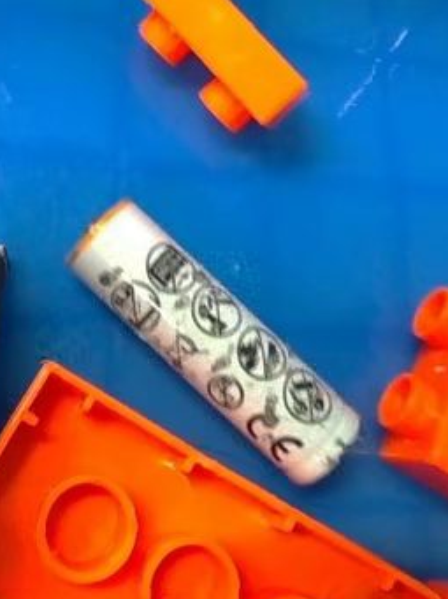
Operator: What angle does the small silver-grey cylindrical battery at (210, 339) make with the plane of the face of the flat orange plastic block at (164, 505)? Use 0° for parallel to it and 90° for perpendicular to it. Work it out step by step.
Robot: Ends: right (344, 458); left (87, 230)
Axis, left to right (right, down, forward): x=0.75, y=0.66, z=0.09
Other normal: x=0.31, y=-0.24, z=-0.92
Result: 1°
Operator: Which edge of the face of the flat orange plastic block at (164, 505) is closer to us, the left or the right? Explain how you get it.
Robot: Normal (right, down, forward): x=0.31, y=-0.24, z=-0.92
Result: left
